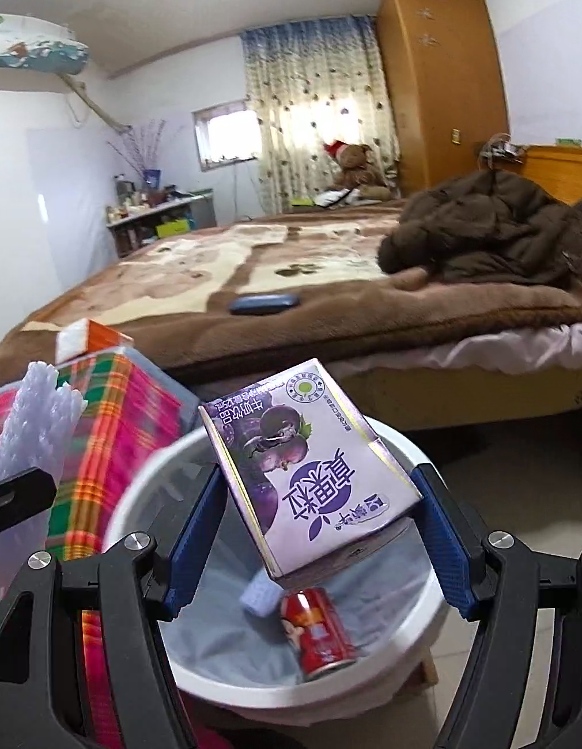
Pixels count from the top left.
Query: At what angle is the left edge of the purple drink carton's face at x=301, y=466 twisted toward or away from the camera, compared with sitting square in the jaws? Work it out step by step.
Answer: Normal (right, down, forward): (-0.09, -0.67, -0.73)
Line between the fingertips: (1.00, 0.00, -0.06)
Result: 3° away
